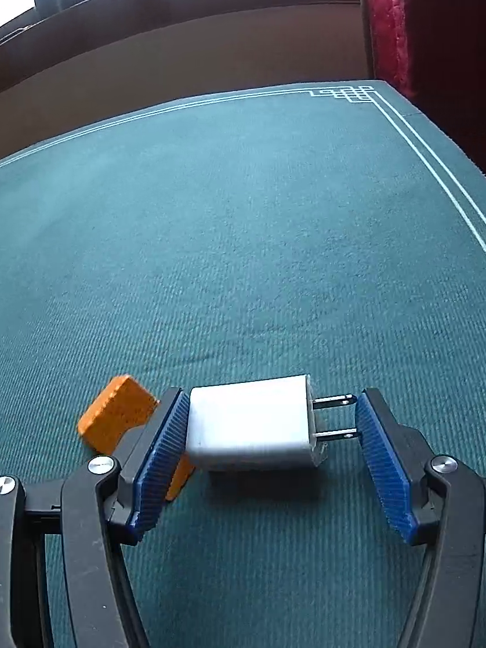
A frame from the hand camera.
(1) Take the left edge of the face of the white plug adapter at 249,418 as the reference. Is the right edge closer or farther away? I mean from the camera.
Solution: Closer.
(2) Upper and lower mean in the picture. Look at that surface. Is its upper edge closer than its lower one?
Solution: No.
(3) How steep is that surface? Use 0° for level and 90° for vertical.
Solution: 7°.
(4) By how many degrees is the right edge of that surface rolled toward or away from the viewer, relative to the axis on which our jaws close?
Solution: 12° toward.
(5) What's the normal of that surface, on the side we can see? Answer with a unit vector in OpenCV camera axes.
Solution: x=-0.27, y=-0.53, z=-0.81
